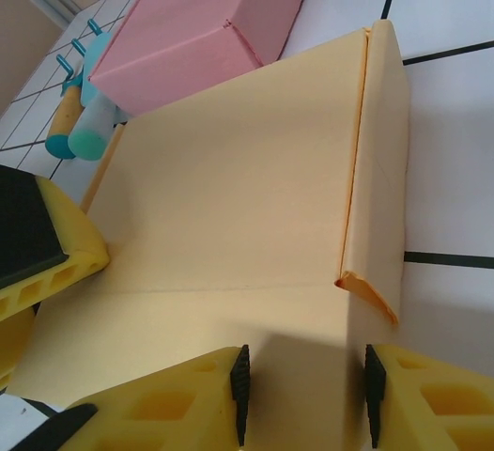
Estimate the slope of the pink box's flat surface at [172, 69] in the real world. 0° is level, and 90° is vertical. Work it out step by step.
Normal (right, down, forward): (-0.37, 0.85, -0.38)
Up: (-0.58, -0.46, -0.67)
Result: 86 deg
